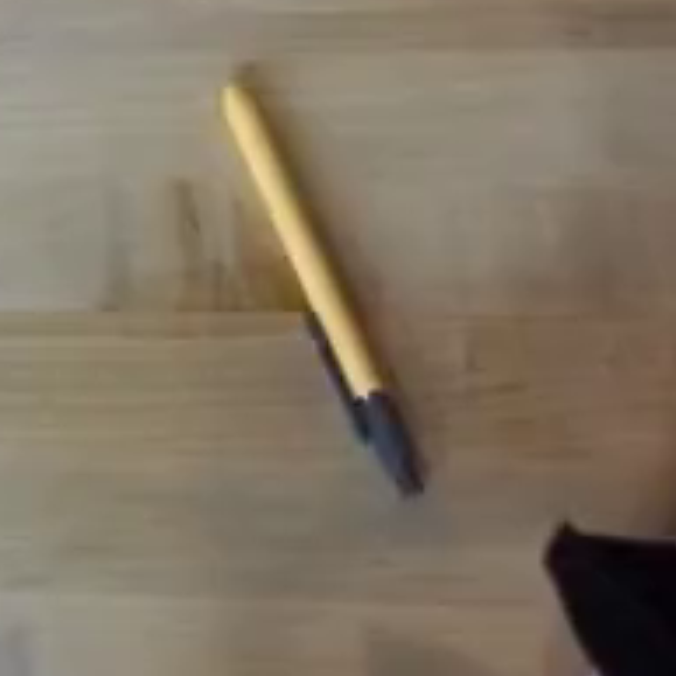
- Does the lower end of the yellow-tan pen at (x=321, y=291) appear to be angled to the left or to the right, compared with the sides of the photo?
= Right
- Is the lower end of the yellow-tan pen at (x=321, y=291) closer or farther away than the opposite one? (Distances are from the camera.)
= Closer
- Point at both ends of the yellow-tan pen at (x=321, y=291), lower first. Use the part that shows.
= (x=411, y=495) and (x=230, y=83)
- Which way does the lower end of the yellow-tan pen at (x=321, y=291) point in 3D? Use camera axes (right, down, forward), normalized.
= x=0.39, y=0.89, z=-0.25
